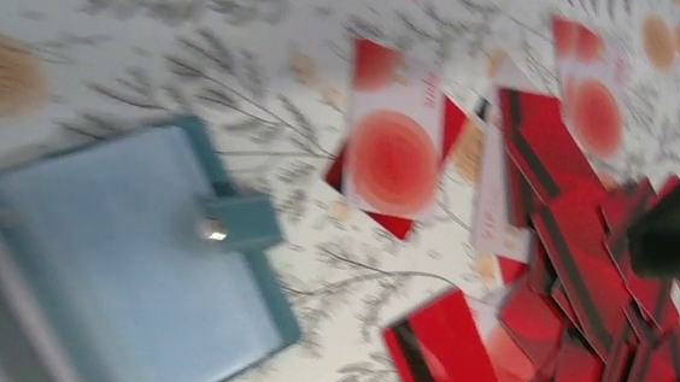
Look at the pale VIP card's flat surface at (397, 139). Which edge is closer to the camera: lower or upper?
The lower edge.
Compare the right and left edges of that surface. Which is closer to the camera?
The left edge.
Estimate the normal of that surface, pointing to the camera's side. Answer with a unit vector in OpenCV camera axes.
x=0.43, y=-0.20, z=-0.88
